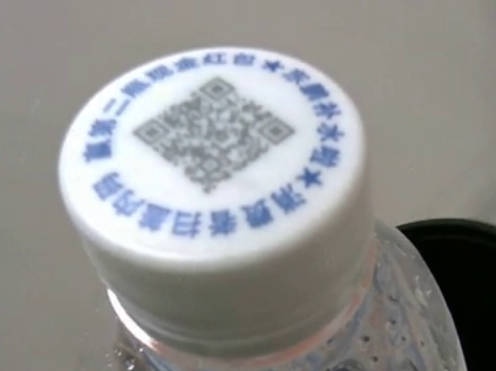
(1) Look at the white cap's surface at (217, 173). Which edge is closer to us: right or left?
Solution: The right edge.
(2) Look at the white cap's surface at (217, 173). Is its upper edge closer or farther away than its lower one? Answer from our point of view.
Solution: Farther away.
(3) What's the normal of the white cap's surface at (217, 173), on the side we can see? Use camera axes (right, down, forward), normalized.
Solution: (-0.13, -0.64, -0.76)
